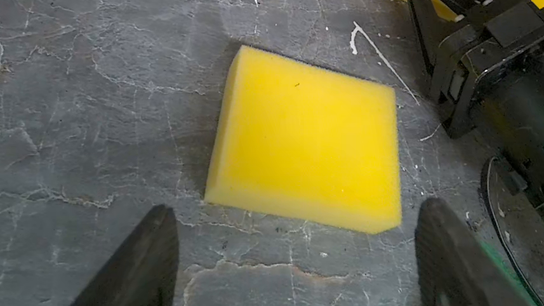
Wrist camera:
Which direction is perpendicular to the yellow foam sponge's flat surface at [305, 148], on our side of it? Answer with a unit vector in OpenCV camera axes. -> (0.33, -0.24, -0.91)
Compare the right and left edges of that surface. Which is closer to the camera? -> Left
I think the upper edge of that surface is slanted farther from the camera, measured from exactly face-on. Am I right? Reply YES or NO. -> YES
